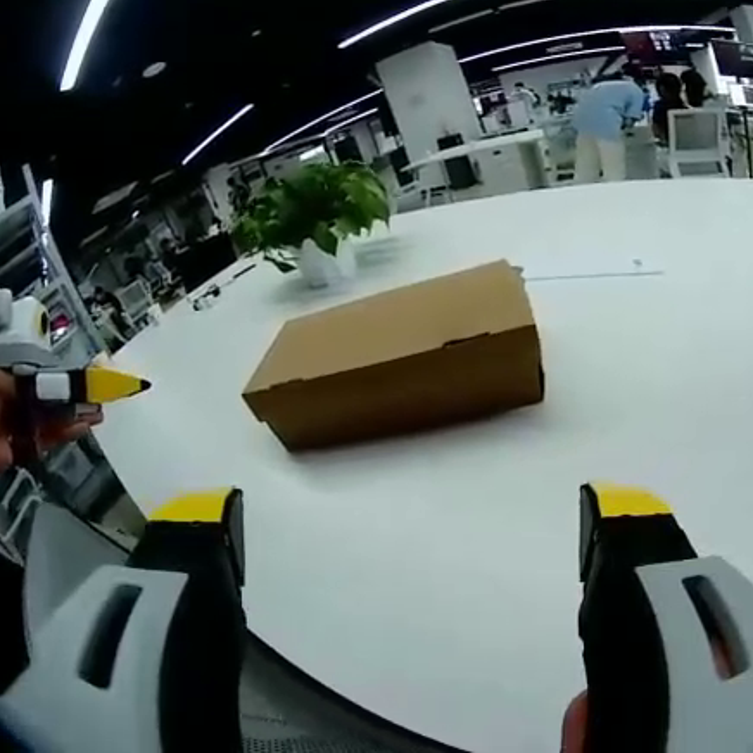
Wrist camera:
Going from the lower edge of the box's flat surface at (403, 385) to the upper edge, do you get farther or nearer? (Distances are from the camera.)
Nearer.
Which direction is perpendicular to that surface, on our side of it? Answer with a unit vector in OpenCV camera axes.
x=-0.12, y=0.63, z=-0.76
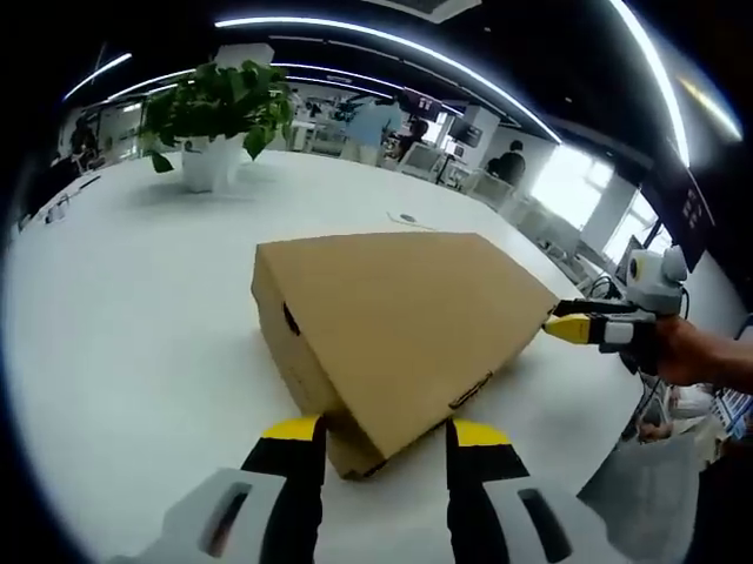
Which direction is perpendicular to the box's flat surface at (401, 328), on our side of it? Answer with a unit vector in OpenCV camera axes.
x=0.28, y=-0.76, z=-0.59
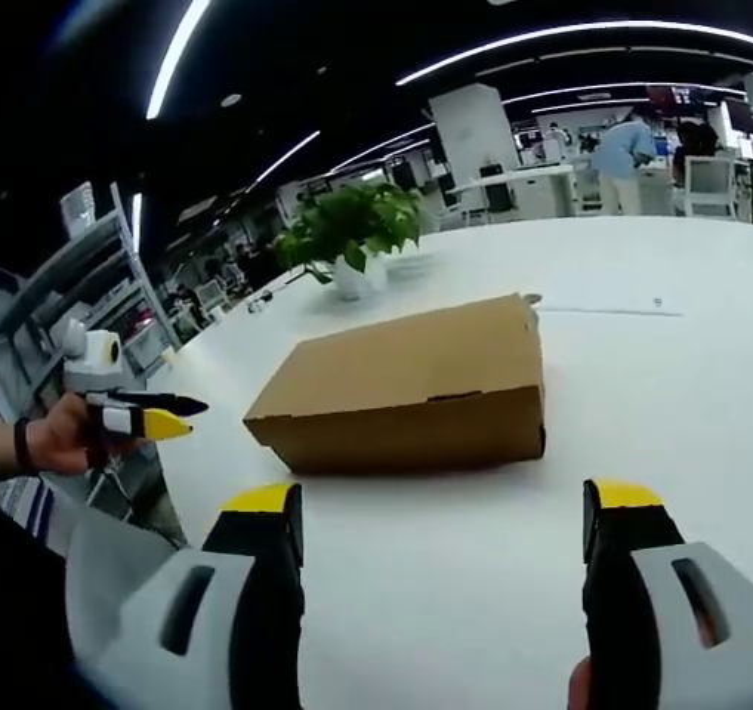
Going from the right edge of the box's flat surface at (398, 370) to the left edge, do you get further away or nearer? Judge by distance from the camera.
Further away.
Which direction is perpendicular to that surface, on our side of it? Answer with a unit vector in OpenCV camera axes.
x=-0.39, y=-0.79, z=-0.47
